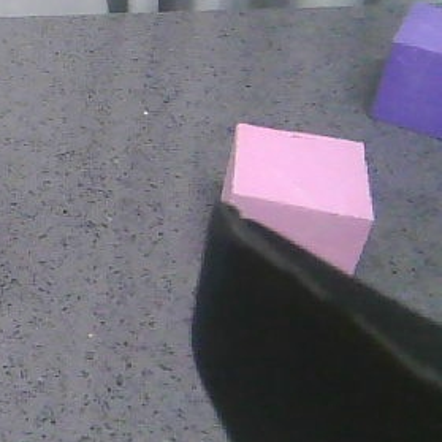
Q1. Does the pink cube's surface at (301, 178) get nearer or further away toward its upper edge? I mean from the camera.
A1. Further away

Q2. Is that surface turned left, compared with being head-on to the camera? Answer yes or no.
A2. No

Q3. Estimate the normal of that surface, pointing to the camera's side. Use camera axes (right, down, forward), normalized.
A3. [0.17, -0.72, -0.68]

